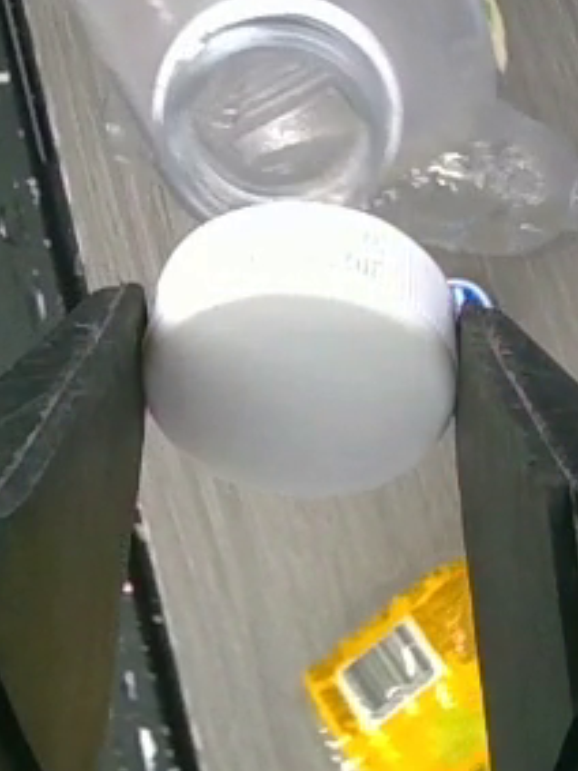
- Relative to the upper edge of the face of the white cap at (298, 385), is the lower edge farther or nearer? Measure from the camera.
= farther
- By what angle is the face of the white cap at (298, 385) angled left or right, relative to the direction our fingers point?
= 2° left
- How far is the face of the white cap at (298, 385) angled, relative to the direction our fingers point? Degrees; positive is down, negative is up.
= -18
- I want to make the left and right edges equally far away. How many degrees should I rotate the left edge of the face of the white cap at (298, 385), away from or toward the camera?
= turn it 3° toward the camera
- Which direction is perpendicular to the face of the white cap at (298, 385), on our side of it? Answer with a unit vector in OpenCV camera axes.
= (-0.05, 0.67, -0.74)
